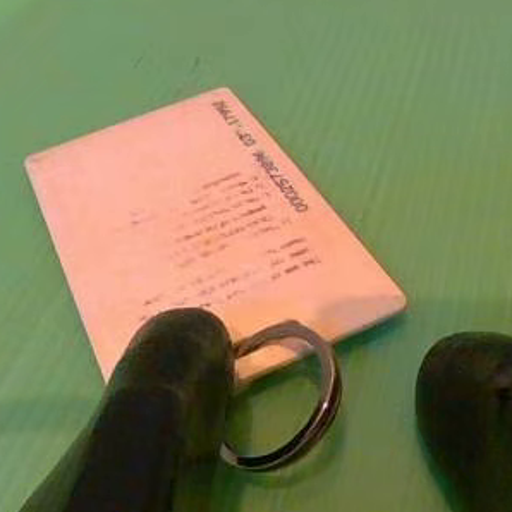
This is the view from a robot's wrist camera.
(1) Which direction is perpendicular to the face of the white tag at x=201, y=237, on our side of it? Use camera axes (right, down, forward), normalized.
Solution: x=-0.20, y=-0.65, z=-0.73
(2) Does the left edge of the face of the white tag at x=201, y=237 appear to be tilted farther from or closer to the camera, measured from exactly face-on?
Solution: Farther from the camera.
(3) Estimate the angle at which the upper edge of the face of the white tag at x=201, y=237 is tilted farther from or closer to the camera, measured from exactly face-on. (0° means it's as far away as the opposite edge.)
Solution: Farther from the camera by 44°.
